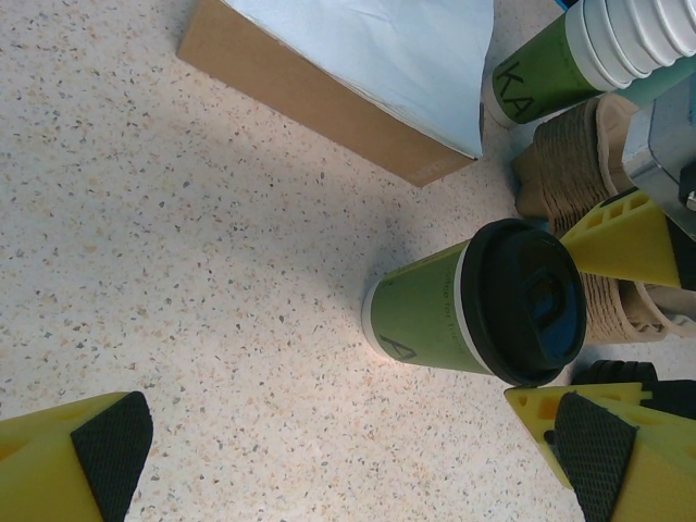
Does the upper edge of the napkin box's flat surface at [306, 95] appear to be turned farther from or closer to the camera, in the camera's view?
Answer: closer
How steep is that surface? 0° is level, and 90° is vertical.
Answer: 88°
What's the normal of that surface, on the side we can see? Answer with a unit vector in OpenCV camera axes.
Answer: x=-0.18, y=0.94, z=-0.29
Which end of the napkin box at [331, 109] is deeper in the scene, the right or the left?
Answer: right
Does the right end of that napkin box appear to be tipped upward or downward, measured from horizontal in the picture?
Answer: down
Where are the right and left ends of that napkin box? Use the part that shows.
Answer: [458, 184] and [186, 25]
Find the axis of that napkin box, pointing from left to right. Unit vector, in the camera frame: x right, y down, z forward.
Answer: x=0.81, y=0.31, z=0.50
